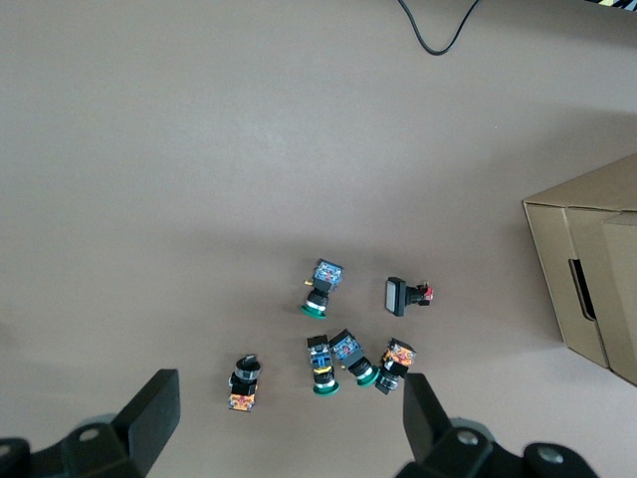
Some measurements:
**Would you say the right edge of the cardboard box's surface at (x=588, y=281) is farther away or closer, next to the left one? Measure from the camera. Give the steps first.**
Normal (right, down, forward): x=-0.93, y=0.36, z=0.04
Result: Closer.

